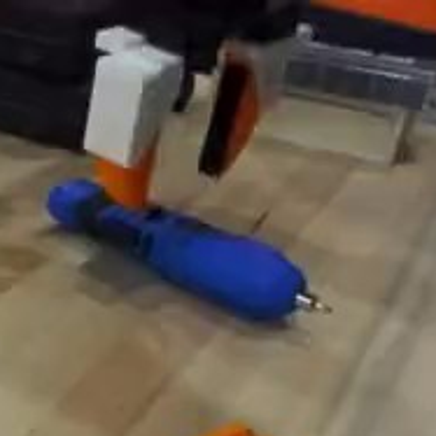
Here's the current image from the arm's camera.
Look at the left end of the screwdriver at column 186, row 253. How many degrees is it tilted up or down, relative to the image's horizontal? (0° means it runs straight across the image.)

Up by 23°

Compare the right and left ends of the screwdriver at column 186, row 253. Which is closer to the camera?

The right end

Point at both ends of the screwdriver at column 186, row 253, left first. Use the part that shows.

column 50, row 193 and column 327, row 314

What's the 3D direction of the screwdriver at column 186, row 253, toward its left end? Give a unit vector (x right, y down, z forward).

[-0.82, -0.34, 0.47]

